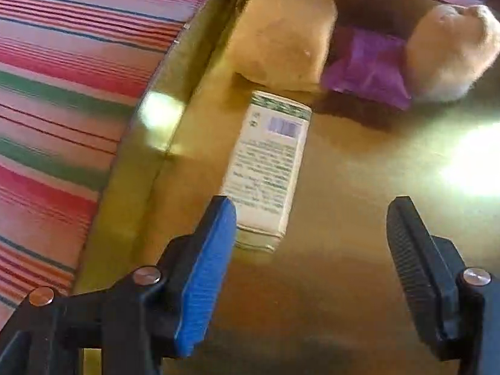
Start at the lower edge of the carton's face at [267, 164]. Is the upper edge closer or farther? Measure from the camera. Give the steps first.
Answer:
Normal (right, down, forward): (0.10, -0.36, -0.93)
Result: Farther
